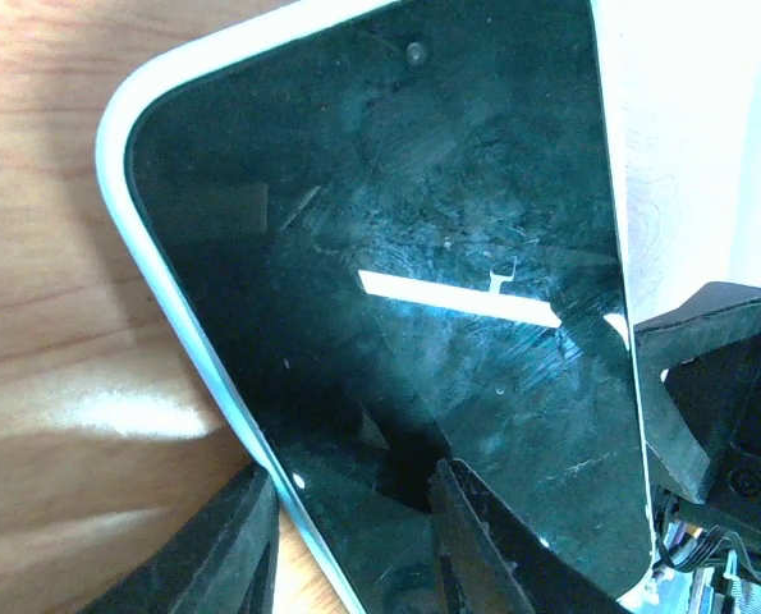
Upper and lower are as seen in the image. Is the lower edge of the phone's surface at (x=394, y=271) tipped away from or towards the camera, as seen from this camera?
away
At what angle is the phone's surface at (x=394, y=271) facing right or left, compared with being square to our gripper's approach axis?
19 degrees right
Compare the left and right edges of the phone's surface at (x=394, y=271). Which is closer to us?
left
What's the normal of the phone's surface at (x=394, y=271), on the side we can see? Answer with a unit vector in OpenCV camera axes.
x=0.37, y=0.29, z=-0.88
